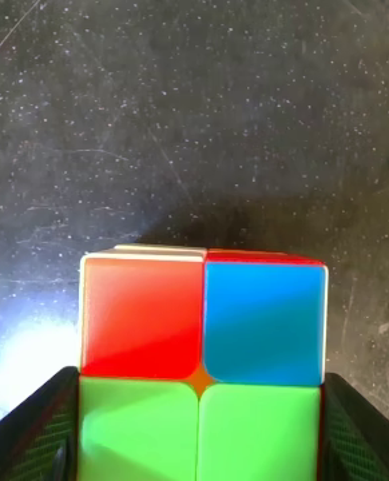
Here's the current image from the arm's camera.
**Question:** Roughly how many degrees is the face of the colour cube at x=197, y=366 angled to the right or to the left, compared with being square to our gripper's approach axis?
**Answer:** Left by 1°

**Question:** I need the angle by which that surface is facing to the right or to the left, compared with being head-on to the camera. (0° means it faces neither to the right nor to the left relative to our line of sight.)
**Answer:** Left by 1°

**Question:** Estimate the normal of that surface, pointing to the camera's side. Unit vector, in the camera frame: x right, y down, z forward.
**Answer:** x=-0.03, y=-0.06, z=-1.00

